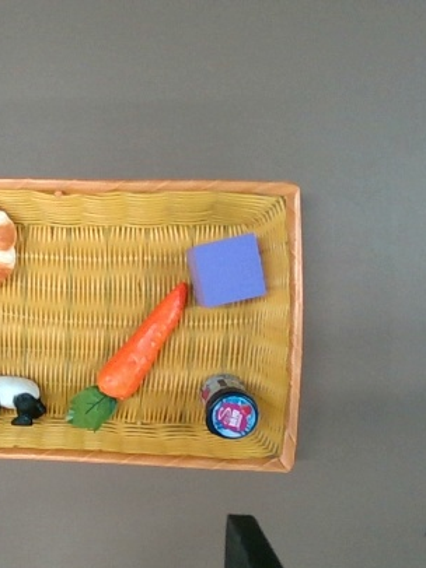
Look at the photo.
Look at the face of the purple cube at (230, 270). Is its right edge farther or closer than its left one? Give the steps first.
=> Normal (right, down, forward): x=0.13, y=0.00, z=-0.99
Result: Farther
